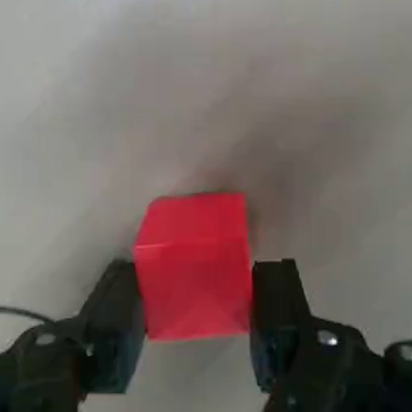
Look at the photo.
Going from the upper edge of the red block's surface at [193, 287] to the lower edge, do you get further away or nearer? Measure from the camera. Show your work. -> Normal (right, down, forward): x=-0.05, y=0.36, z=-0.93
Result: Further away
